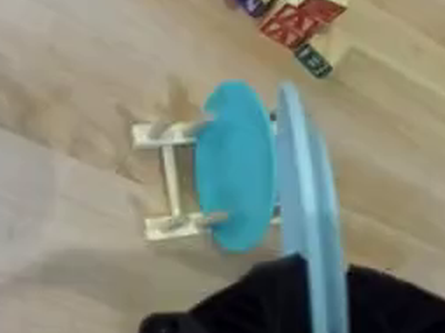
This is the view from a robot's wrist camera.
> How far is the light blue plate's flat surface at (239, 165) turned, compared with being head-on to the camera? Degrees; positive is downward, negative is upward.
0
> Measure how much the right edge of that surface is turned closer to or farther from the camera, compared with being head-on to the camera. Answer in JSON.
{"direction": "closer", "degrees": 61}
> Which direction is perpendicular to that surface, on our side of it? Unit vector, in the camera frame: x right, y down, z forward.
(-0.89, 0.00, -0.46)
